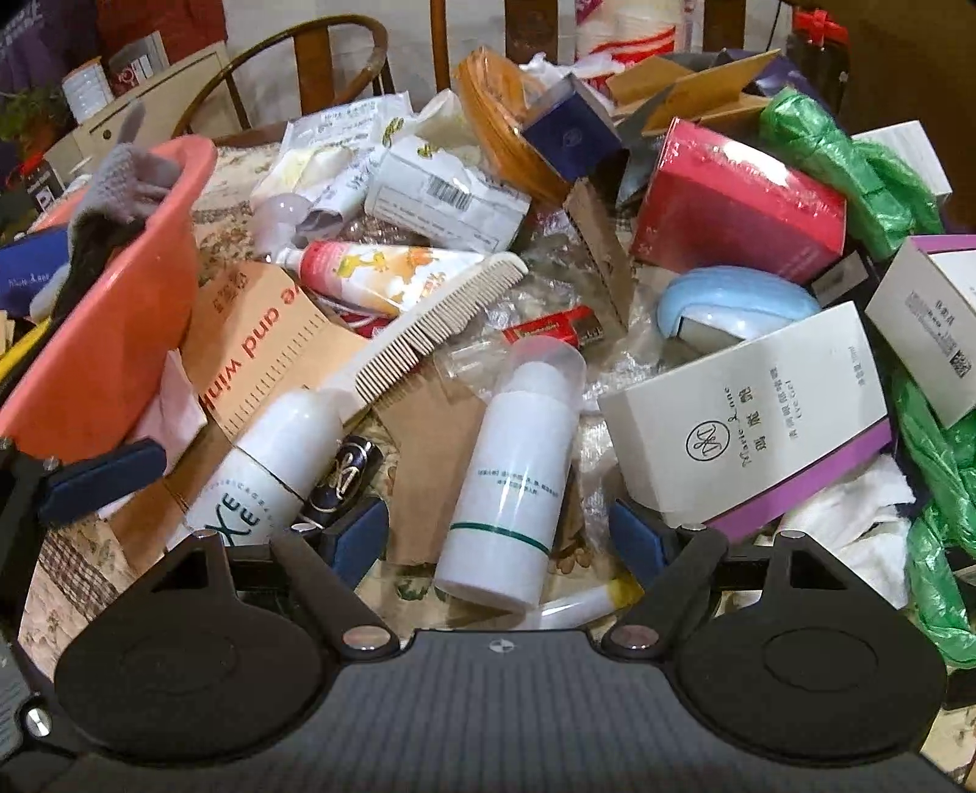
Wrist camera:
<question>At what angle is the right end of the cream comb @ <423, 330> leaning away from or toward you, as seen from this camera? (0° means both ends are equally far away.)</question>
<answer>Away by 7 deg</answer>
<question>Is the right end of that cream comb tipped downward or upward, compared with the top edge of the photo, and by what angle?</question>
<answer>Up by 39 deg</answer>
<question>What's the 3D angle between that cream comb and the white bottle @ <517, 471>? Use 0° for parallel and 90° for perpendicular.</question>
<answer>39 deg</answer>
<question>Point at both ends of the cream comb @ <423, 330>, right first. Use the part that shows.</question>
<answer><518, 256> and <331, 408></answer>
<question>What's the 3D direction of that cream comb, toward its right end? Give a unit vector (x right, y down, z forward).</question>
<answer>(0.75, -0.64, 0.13)</answer>
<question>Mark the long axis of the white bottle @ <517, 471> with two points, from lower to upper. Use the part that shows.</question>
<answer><481, 604> and <551, 338></answer>
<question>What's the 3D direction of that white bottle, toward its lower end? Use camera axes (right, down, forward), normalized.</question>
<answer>(-0.26, 0.78, -0.57)</answer>
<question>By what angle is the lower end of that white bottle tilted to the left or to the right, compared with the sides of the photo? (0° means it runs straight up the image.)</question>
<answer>Left by 15 deg</answer>
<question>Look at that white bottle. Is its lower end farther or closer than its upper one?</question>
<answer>Closer</answer>
